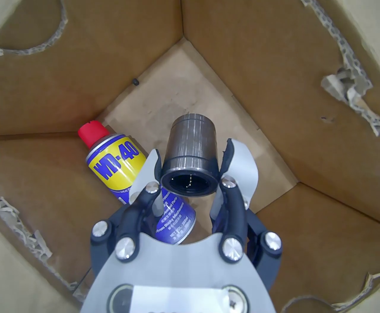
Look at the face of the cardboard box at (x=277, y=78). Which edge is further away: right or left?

The left edge.

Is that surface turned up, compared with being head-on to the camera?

No.

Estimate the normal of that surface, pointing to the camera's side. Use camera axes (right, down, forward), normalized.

[-0.76, 0.64, 0.10]

